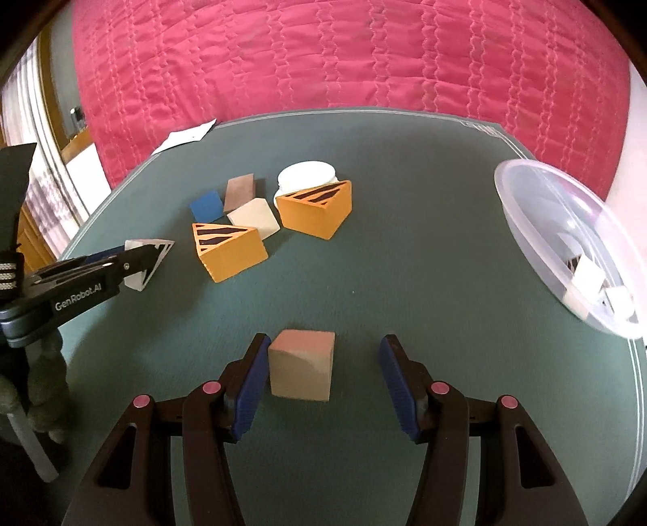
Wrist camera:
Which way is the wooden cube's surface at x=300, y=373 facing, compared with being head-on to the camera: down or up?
Down.
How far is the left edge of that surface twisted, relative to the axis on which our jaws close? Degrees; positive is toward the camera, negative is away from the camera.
-7
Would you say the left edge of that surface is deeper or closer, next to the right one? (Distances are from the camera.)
Deeper.
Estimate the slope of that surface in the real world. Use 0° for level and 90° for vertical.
46°.
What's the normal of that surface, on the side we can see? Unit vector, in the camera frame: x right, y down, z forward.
[-0.12, 0.08, -0.99]
